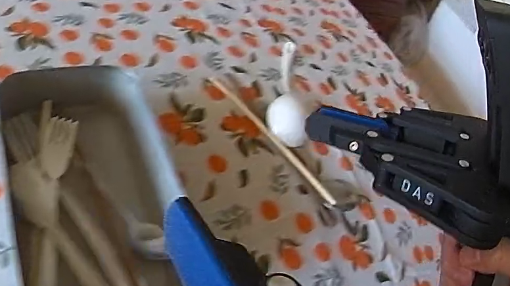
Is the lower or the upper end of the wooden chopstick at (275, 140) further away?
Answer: upper
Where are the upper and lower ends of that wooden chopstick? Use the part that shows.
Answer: (211, 76) and (334, 206)
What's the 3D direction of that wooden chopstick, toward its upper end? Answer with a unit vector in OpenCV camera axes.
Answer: x=-0.68, y=-0.69, z=0.24
